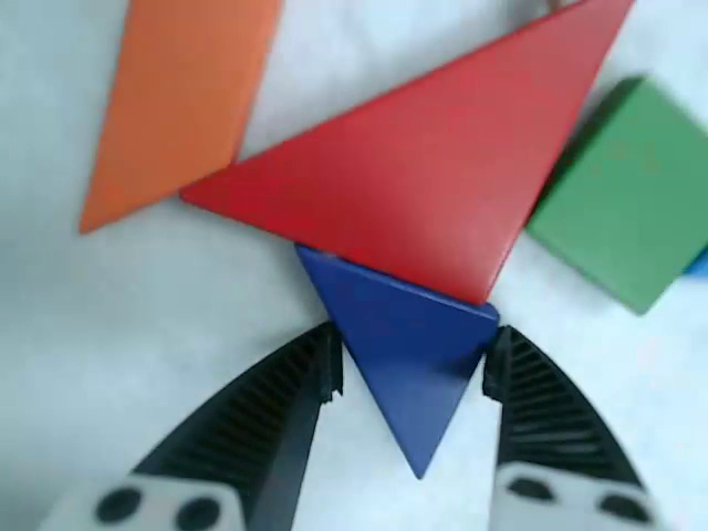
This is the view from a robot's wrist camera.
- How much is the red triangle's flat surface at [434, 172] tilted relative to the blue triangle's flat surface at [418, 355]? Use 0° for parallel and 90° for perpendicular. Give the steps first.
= Normal (right, down, forward): [0.00, 0.33, -0.95]
Other normal: [0.01, 0.34, -0.94]
Result: 1 deg
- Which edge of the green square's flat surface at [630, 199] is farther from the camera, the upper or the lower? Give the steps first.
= Normal (right, down, forward): [0.00, 0.33, -0.94]
Result: lower
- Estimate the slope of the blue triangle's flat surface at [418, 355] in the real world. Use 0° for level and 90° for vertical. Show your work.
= Normal (right, down, forward): [0.01, 0.34, -0.94]
Up: [0.01, 0.36, -0.93]
Result: 1 deg
